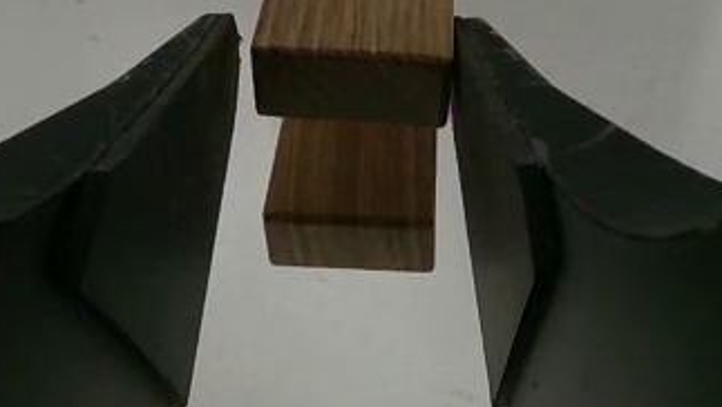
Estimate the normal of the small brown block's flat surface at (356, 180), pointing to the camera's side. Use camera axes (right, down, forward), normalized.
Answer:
(-0.07, -0.43, -0.90)
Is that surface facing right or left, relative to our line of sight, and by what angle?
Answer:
5 degrees left
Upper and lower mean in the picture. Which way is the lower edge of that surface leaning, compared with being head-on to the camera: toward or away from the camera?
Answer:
toward
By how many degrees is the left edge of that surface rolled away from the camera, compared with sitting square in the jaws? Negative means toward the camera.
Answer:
3
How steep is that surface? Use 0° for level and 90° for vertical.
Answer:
78 degrees
